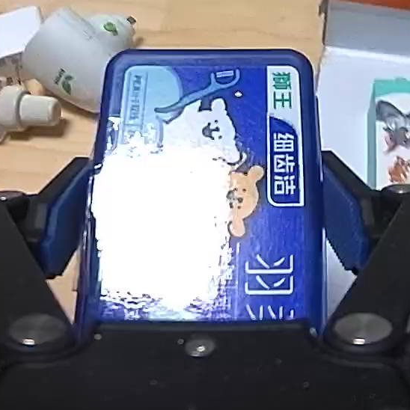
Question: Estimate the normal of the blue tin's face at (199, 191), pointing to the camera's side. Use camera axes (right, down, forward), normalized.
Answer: (-0.03, -0.32, -0.95)

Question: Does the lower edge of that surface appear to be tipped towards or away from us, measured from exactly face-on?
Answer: Towards.

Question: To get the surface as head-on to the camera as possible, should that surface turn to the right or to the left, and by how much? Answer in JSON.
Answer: {"turn": "right", "degrees": 3}

